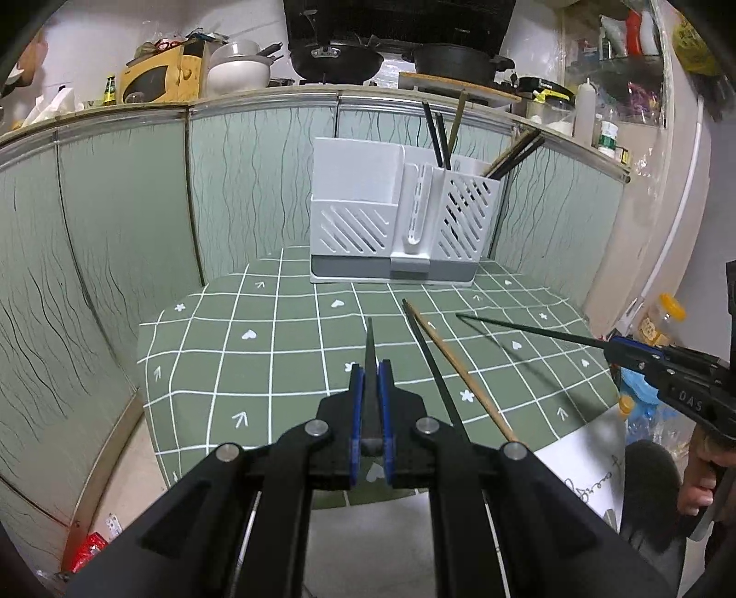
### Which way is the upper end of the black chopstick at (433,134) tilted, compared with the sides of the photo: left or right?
Left

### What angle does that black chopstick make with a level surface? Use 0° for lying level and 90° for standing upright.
61°

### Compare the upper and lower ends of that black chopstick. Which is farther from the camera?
Lower

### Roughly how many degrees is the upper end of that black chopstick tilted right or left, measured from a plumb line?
22° left

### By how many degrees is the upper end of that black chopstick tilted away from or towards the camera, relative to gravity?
21° towards

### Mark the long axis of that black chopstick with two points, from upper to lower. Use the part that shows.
(424,101) and (441,167)

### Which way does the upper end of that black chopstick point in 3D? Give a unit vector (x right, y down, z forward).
(-0.32, -0.62, -0.72)

